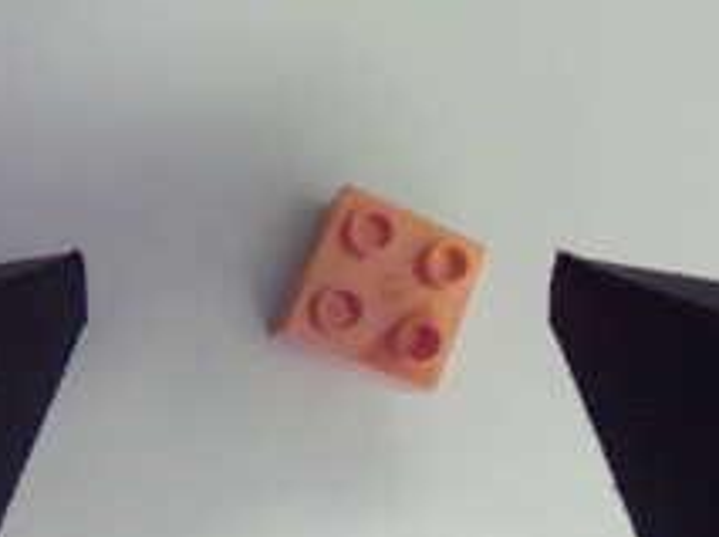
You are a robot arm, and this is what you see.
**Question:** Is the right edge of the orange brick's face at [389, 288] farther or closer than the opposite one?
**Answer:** Farther

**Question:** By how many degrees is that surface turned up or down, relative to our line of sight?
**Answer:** 11° up

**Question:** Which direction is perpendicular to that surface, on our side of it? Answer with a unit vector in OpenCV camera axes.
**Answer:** (0.23, -0.20, -0.95)

